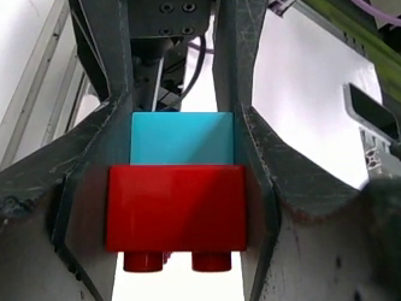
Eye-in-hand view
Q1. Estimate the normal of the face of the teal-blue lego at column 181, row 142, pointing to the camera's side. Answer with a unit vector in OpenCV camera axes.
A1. x=-0.01, y=-0.23, z=-0.97

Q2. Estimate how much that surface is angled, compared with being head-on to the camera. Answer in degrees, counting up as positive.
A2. 14

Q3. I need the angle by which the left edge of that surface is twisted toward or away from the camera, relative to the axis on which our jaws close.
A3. 0 degrees

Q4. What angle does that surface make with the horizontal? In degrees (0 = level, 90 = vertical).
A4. 40 degrees

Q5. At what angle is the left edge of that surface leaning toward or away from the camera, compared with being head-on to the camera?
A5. 3 degrees away

